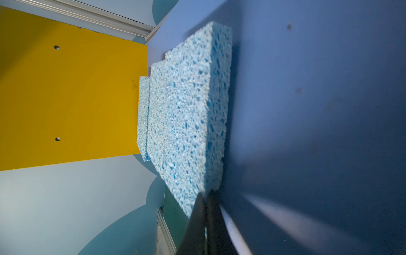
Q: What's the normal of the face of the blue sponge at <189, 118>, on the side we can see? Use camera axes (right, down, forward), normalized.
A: x=-0.81, y=0.07, z=-0.59
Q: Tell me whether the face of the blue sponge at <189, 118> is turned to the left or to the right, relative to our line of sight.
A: To the left
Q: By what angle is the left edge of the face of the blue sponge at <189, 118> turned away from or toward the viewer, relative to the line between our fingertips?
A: Away from the viewer by 54 degrees
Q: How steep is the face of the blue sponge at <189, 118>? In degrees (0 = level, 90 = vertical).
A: 2 degrees
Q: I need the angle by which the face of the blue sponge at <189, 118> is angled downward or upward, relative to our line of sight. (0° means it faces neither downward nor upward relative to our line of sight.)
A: Downward by 4 degrees
